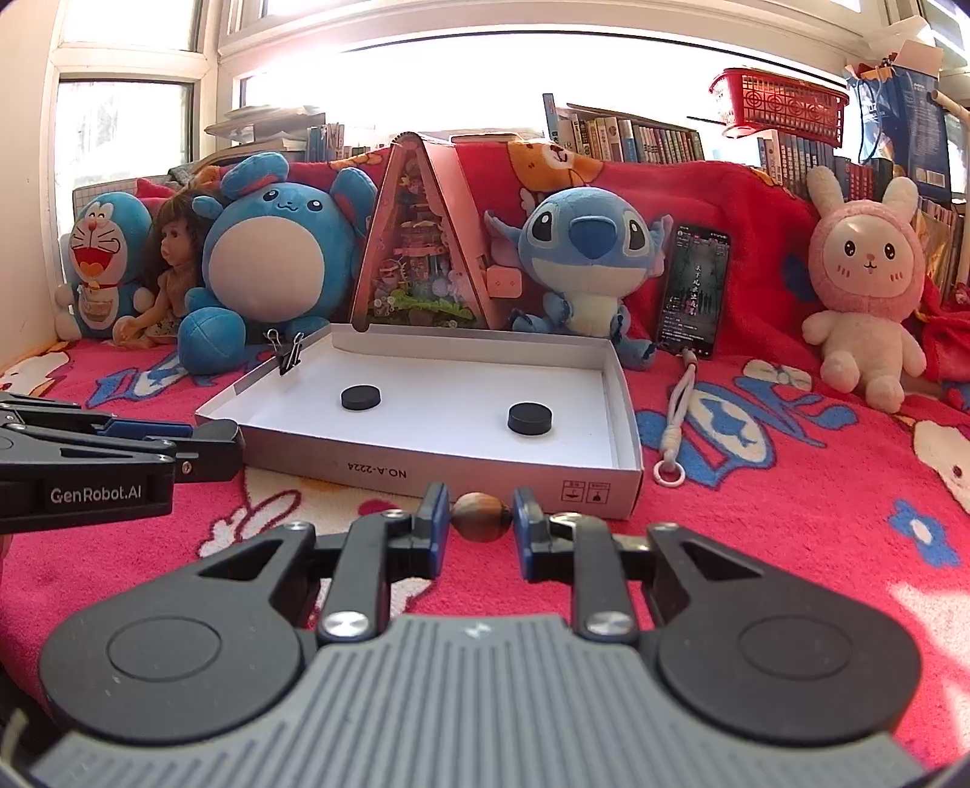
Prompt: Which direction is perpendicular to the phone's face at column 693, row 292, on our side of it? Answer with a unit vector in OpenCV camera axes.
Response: (-0.34, 0.12, -0.93)

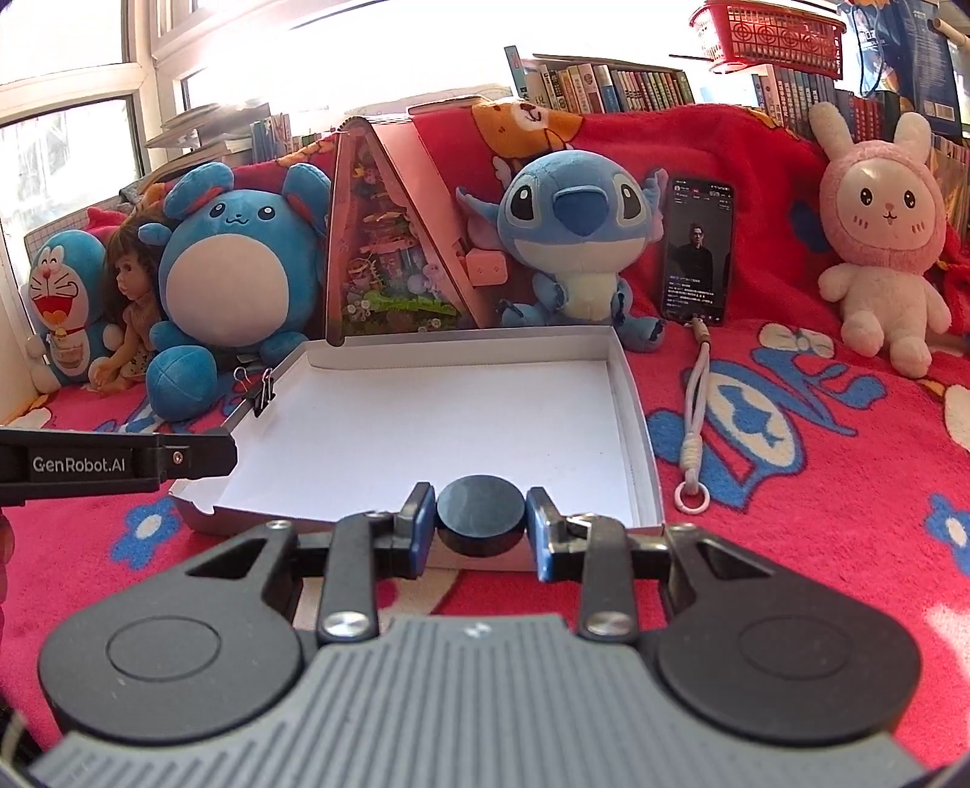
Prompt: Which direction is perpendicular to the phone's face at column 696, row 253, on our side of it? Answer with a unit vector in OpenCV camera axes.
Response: (-0.32, 0.27, -0.91)

